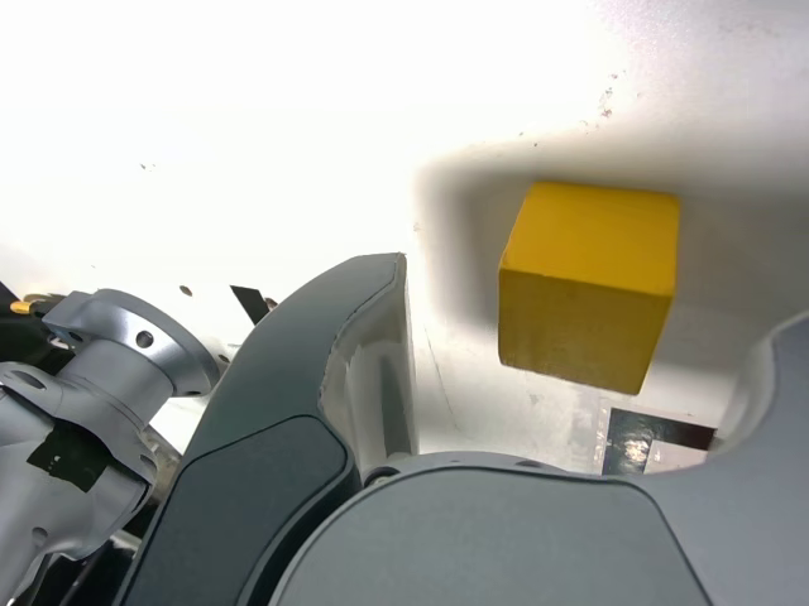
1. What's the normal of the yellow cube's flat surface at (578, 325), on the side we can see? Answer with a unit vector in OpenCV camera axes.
x=-0.42, y=0.66, z=-0.63
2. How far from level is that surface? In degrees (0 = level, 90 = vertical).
3°
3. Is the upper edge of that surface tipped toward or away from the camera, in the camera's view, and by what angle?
44° toward
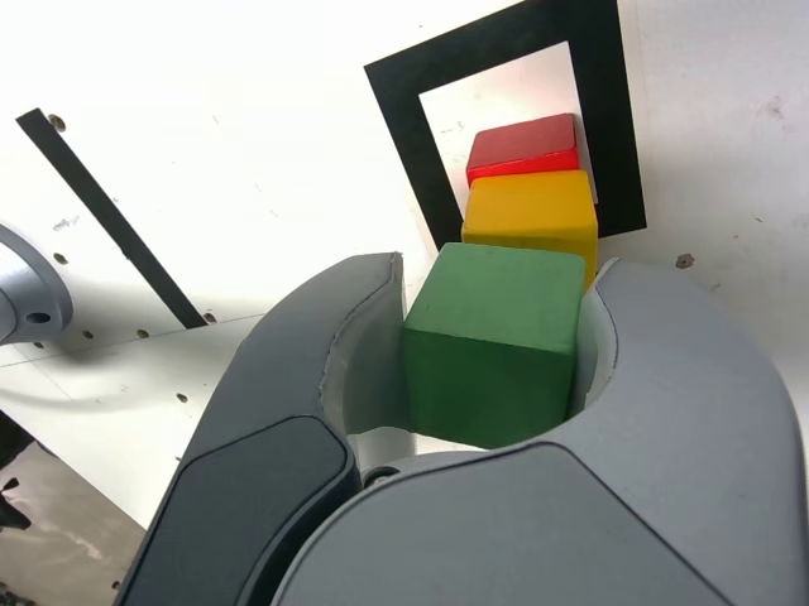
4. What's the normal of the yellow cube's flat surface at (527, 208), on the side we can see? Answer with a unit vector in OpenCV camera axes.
x=-0.22, y=-0.76, z=-0.61
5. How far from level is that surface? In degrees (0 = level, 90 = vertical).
88°
